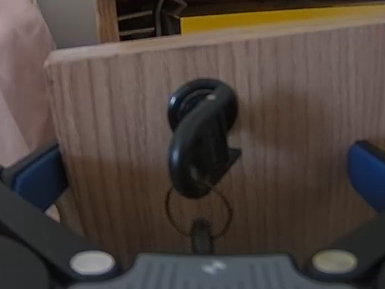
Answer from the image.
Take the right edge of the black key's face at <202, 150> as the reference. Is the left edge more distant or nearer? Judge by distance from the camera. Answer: Nearer
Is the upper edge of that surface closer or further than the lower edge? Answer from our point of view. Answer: Closer
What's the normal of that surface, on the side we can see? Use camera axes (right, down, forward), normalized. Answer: x=0.81, y=0.09, z=-0.58
